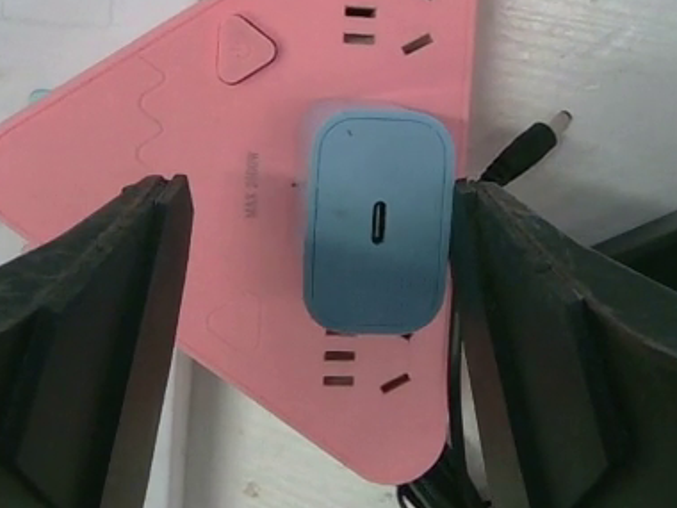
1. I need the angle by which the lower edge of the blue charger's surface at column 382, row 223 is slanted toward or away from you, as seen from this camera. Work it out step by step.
Normal (right, down, forward): (0.02, 0.29, -0.96)
Result: Away from me by 14°
